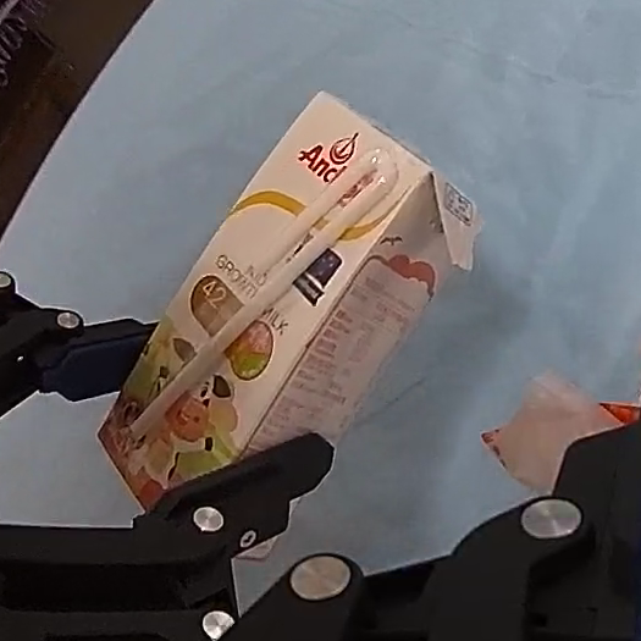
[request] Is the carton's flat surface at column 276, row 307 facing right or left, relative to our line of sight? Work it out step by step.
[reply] Normal (right, down, forward): x=-0.57, y=-0.25, z=-0.78
Result: left
